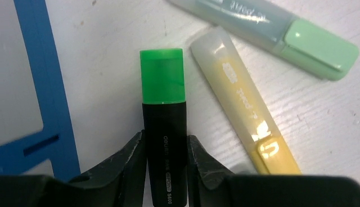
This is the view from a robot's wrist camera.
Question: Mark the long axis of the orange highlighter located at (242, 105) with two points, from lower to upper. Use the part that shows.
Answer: (282, 181) and (205, 33)

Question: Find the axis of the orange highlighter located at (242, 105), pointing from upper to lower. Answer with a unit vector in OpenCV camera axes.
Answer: [0.46, 0.89, -0.05]

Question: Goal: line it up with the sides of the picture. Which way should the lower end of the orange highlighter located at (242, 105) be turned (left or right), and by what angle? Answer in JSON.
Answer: {"turn": "left", "degrees": 27}

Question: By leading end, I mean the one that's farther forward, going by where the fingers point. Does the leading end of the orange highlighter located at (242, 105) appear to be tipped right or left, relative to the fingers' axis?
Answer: left

